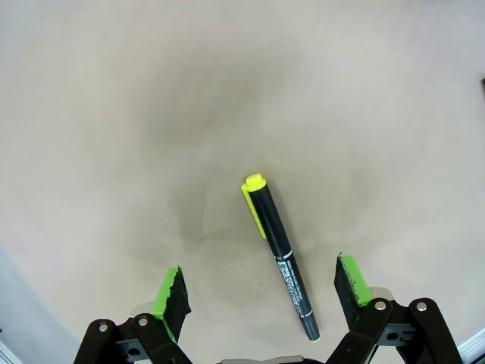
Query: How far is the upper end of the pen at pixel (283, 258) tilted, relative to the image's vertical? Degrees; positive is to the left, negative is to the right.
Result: 23
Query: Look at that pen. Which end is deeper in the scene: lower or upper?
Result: The lower end
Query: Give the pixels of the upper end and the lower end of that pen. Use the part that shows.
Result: (249, 176) and (317, 340)
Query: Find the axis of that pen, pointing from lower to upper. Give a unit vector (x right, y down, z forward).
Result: x=-0.39, y=-0.88, z=-0.27
